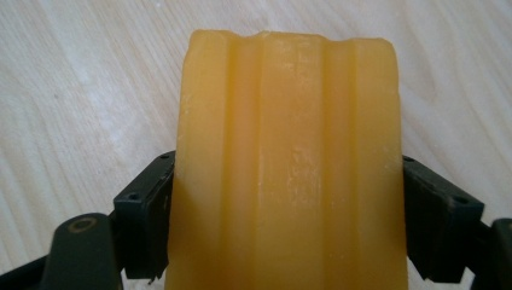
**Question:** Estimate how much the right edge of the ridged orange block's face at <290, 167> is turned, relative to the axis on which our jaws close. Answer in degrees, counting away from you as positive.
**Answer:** 0

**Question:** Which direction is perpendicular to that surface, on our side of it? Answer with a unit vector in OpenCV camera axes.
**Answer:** x=0.00, y=-0.16, z=-0.99

